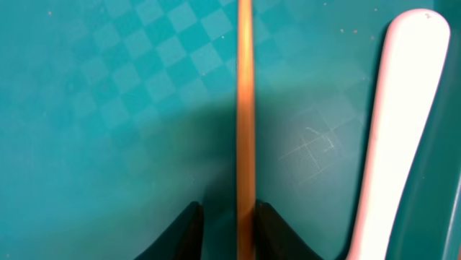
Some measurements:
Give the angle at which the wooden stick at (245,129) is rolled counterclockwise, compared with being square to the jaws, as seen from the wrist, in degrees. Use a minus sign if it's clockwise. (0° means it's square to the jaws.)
0
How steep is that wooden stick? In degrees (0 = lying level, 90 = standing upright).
0 deg
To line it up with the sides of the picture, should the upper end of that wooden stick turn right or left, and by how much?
0 deg
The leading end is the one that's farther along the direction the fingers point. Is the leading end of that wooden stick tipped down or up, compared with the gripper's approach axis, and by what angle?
up by 59 deg
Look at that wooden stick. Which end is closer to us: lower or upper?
the lower end
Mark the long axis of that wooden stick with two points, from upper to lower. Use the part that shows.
(246,0) and (245,259)
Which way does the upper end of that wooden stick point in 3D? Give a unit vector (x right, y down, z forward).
(0.01, -0.99, 0.11)
